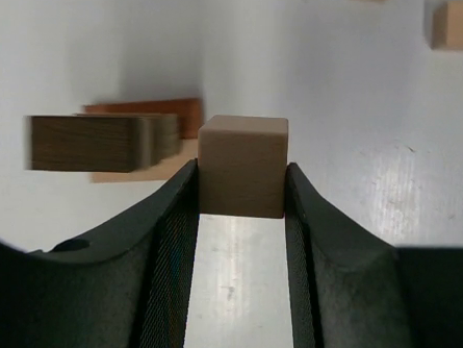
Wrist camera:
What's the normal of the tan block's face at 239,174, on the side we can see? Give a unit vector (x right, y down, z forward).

(-0.12, 0.30, -0.95)

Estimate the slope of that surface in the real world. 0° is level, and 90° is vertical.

8°

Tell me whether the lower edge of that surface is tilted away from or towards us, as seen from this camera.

Away from us

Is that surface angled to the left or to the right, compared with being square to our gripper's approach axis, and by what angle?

4° to the left

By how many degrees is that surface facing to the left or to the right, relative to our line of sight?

6° to the left

